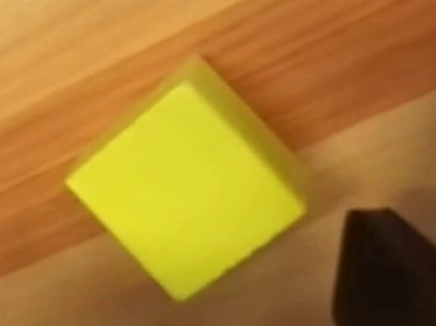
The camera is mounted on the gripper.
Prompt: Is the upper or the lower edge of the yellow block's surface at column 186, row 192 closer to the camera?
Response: The upper edge.

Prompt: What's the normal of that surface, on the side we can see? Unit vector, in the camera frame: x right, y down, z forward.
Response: [-0.09, 0.22, -0.97]

